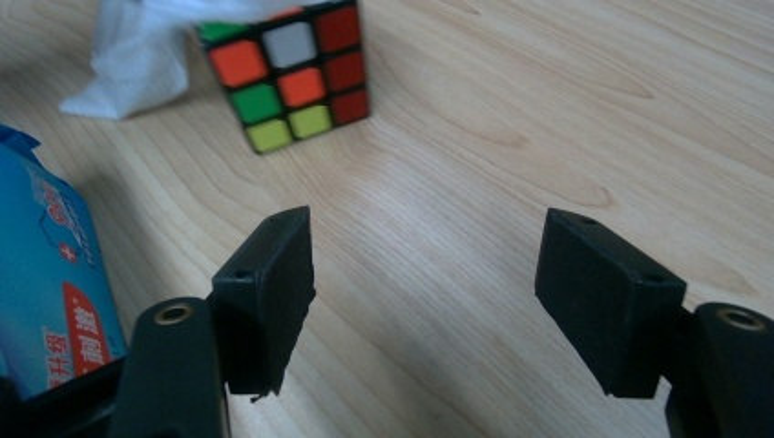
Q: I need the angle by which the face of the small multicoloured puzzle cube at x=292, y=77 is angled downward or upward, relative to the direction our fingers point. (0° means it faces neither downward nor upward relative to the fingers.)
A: Downward by 28°
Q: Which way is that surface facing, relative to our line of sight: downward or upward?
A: Downward
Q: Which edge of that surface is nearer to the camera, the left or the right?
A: The left edge
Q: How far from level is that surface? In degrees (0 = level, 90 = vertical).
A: 79°
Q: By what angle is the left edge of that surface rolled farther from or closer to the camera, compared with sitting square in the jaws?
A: Closer to the camera by 22°
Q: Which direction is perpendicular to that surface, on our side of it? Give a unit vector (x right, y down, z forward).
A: (0.38, 0.66, -0.65)
